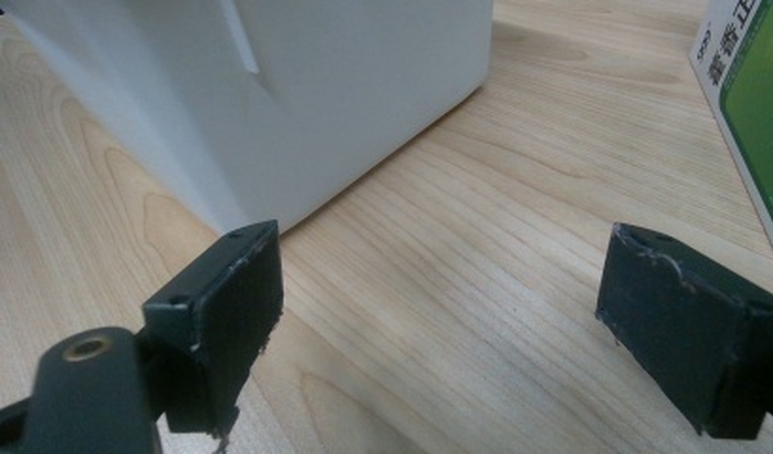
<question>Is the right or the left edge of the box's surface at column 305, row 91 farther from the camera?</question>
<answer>Right.</answer>
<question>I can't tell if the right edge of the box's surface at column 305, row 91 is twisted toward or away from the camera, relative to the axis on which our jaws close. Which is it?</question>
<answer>Away.</answer>
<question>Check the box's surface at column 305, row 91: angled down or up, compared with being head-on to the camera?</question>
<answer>Down.</answer>
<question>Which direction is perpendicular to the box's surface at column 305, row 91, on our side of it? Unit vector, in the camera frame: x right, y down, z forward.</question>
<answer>[0.71, 0.46, -0.54]</answer>
